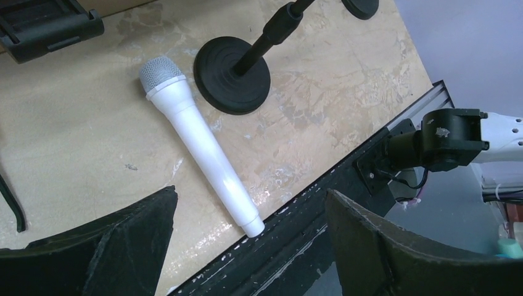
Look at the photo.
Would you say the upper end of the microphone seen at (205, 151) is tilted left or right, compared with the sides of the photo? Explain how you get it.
Ends: upper (147, 61); lower (260, 233)
Result: Left
